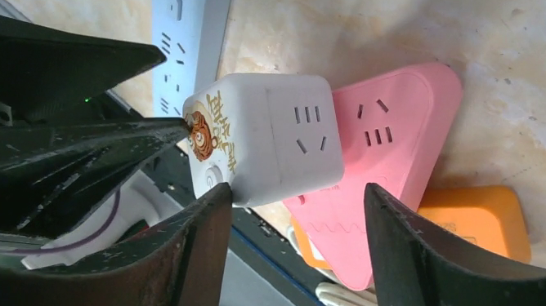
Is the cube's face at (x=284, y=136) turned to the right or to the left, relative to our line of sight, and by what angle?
to the right by 34°
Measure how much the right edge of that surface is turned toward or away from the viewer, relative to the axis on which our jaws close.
away from the viewer by 37°
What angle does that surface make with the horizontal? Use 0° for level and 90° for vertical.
85°
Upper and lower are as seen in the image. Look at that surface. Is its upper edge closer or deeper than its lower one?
deeper
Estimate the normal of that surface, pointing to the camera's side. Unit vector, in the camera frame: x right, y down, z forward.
x=0.53, y=-0.12, z=-0.84
